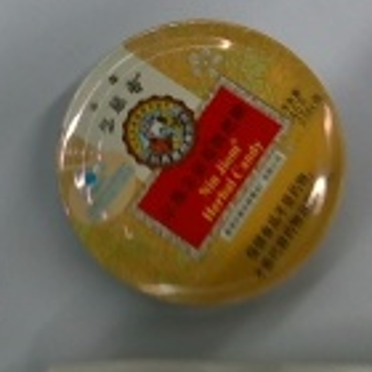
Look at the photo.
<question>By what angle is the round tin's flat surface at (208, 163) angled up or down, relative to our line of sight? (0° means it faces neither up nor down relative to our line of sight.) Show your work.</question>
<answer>Normal (right, down, forward): [-0.01, -0.12, -0.99]
Result: up by 9°</answer>
